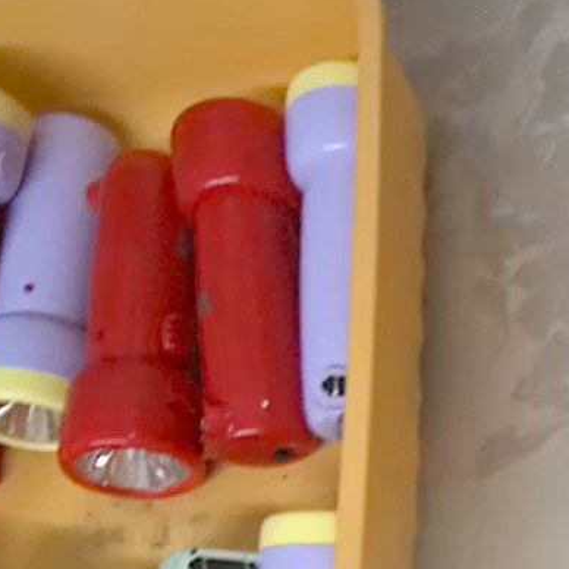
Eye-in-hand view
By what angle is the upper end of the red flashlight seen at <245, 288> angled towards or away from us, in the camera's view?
Away from us by 26 degrees
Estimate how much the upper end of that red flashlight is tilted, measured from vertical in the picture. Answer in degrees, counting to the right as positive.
-3
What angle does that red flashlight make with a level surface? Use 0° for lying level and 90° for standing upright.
4 degrees
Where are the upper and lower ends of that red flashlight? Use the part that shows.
<234, 98> and <255, 465>
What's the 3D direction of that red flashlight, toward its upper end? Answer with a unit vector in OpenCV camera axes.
x=-0.02, y=-0.90, z=0.43
